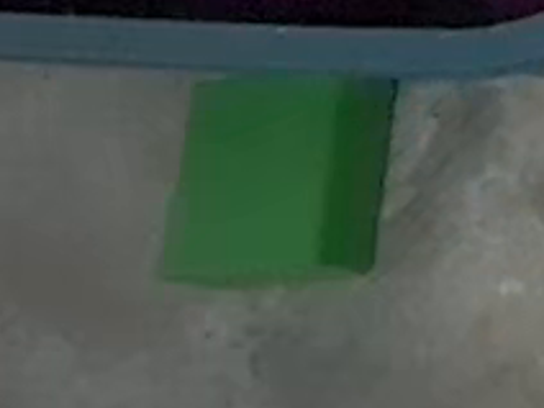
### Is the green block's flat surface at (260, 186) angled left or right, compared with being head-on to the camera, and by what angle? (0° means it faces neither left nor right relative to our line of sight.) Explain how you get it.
Normal (right, down, forward): x=-0.62, y=-0.10, z=-0.77
Result: Left by 39 deg

